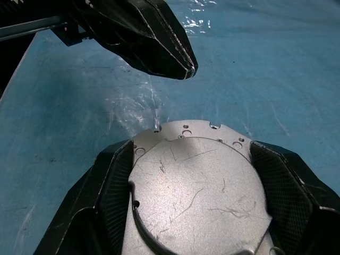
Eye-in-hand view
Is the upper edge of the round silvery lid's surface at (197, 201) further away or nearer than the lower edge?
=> further away
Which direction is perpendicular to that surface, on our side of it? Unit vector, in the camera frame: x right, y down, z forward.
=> x=0.01, y=-0.71, z=-0.70
